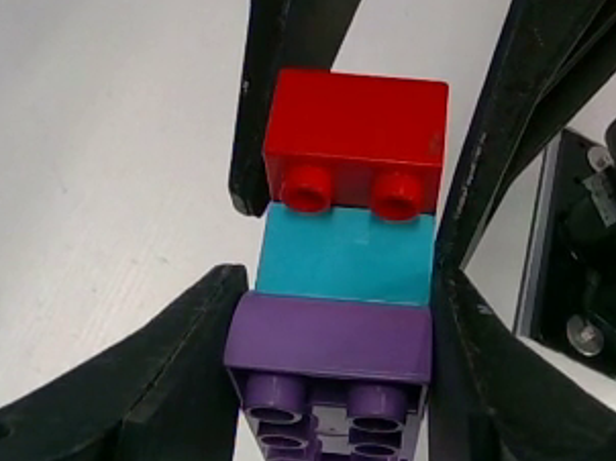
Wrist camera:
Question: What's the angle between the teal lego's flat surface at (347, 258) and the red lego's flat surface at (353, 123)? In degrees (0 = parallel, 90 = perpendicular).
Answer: 9°.

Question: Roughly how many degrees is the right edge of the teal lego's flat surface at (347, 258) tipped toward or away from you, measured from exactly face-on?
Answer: Toward by 1°.

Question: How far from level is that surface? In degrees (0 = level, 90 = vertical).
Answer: 26°.

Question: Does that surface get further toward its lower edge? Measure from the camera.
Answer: No.

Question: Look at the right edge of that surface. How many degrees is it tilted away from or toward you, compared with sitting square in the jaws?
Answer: 0°.

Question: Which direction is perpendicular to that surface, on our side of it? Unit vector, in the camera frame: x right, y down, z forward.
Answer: x=-0.06, y=-0.30, z=-0.95

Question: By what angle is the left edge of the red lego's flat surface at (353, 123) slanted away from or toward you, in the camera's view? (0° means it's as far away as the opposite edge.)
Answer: Away by 1°.

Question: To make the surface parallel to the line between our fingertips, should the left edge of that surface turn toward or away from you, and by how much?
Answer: 0°.

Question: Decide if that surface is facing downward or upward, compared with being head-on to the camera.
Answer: Up.

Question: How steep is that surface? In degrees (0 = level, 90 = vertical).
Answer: 24°.

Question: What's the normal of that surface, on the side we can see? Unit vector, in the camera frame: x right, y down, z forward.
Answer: x=-0.06, y=-0.46, z=-0.89

